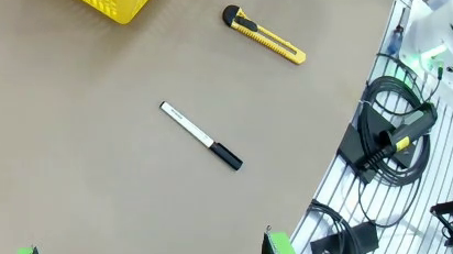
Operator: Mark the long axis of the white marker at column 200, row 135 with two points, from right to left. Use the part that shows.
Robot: column 240, row 167 and column 161, row 104
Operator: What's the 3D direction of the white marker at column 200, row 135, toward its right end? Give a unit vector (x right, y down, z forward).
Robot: (0.78, 0.62, 0.04)
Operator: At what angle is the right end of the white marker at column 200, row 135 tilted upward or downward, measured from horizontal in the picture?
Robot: 39 degrees down.
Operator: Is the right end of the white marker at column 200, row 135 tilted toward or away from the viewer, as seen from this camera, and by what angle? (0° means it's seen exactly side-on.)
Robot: 0 degrees.
